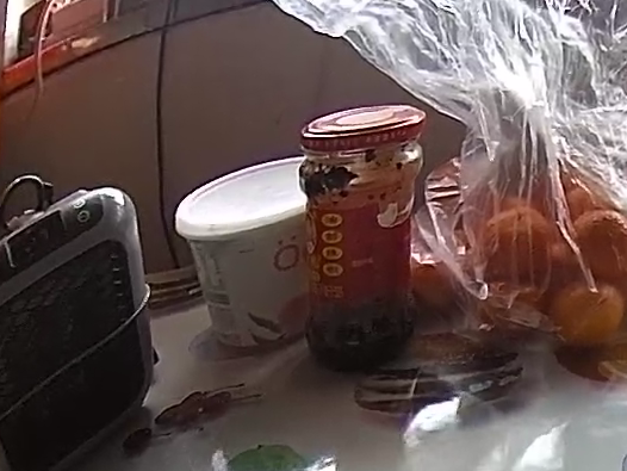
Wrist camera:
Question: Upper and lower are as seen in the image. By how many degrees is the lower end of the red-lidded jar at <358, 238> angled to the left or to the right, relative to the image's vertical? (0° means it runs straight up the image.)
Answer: 3 deg left

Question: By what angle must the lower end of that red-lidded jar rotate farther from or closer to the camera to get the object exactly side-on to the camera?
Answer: turn it 20 deg closer to the camera

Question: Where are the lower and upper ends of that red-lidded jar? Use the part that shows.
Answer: <358, 372> and <370, 106>

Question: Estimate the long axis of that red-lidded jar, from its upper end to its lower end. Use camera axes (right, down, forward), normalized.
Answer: x=0.07, y=0.94, z=0.32

